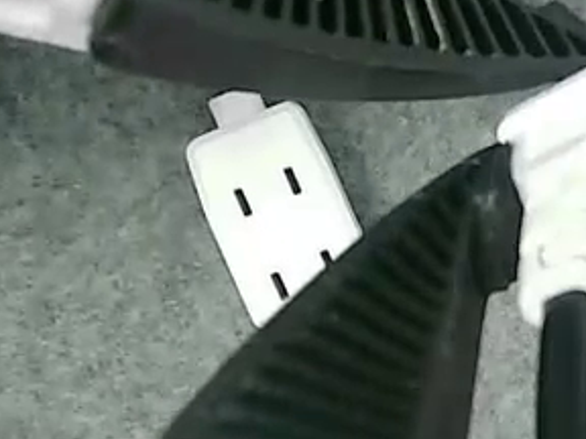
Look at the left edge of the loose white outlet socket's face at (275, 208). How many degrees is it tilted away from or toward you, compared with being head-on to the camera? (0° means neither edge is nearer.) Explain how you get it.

Normal (right, down, forward): x=-0.03, y=0.16, z=-0.99
Result: away by 2 degrees

